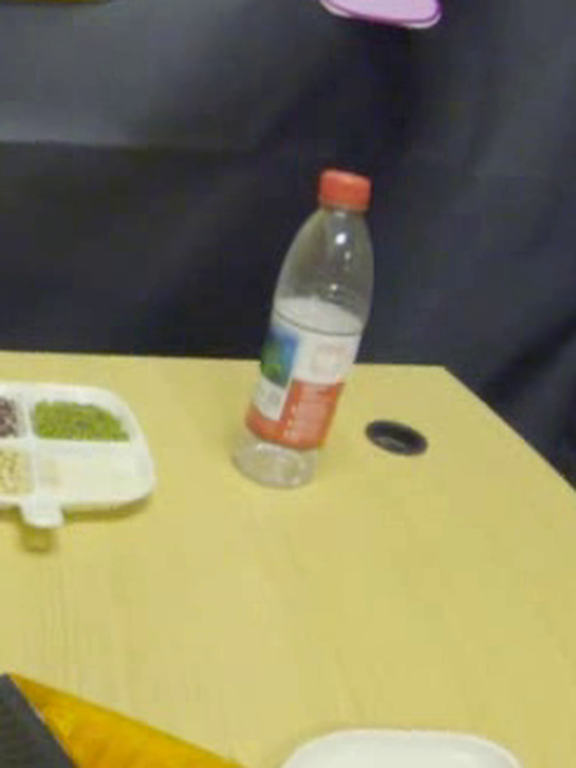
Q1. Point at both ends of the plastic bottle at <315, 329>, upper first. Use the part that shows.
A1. <349, 172> and <262, 484>

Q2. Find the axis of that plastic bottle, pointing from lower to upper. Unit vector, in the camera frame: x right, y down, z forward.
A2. (0.27, -0.92, -0.29)

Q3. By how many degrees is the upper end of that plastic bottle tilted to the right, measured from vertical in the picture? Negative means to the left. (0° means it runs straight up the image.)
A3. 16

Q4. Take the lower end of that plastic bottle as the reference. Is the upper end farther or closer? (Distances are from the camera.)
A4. closer

